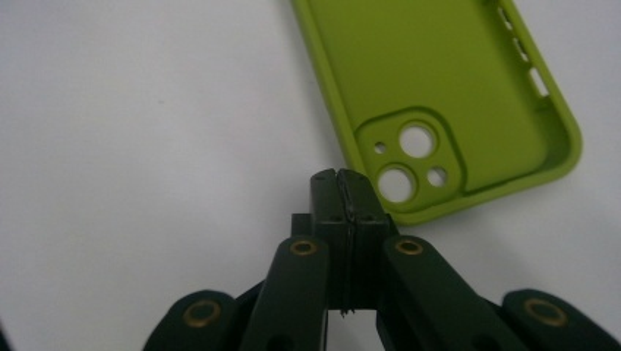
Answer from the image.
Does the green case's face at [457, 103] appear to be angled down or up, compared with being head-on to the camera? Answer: up
